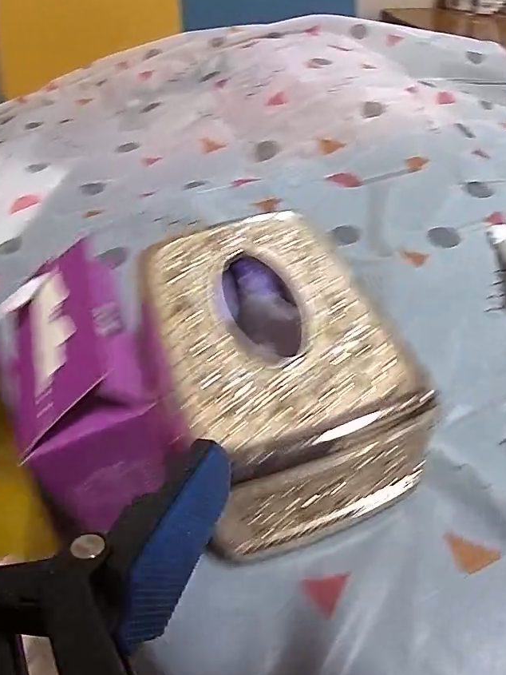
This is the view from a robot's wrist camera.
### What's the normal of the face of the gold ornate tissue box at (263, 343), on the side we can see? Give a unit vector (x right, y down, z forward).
x=-0.09, y=-0.67, z=-0.74

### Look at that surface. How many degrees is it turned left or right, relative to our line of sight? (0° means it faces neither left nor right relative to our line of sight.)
left by 6 degrees

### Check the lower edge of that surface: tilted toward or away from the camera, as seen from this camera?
toward

